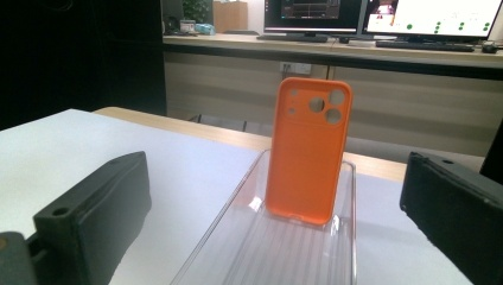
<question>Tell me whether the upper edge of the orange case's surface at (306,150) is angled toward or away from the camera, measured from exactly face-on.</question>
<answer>toward the camera</answer>
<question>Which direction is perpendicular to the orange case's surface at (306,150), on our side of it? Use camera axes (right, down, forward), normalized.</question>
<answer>(-0.28, 0.14, -0.95)</answer>
